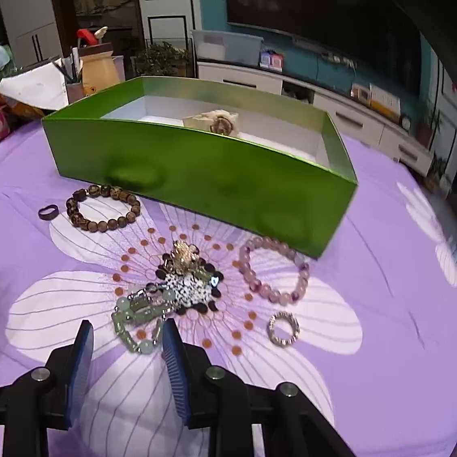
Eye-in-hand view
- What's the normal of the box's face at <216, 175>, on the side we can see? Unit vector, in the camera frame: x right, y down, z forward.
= x=-0.29, y=0.63, z=-0.72
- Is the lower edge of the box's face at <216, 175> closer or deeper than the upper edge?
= Deeper.
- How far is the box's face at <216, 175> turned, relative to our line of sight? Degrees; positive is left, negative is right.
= 20
